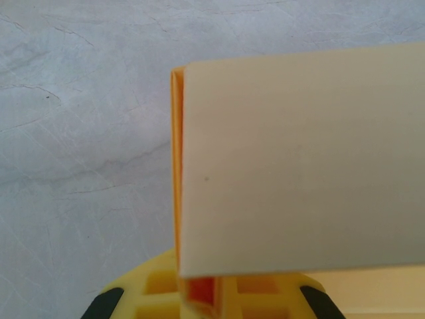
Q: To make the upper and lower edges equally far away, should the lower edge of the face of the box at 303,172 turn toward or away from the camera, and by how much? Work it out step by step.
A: Normal (right, down, forward): x=-0.09, y=-0.39, z=-0.92
Result: Turn it 21 degrees away from the camera
